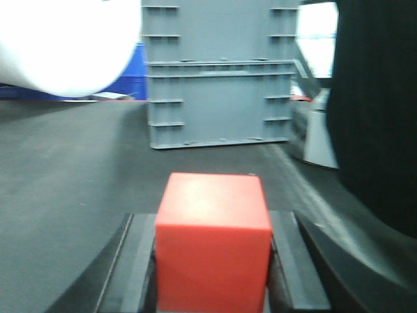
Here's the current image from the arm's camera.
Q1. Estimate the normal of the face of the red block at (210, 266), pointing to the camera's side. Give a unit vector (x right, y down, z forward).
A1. (0.01, 0.41, -0.91)

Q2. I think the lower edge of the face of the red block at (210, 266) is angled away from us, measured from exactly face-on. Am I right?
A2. yes

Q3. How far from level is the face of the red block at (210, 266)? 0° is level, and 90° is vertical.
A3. 89 deg

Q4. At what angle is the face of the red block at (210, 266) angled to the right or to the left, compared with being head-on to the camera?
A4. 1 deg to the right

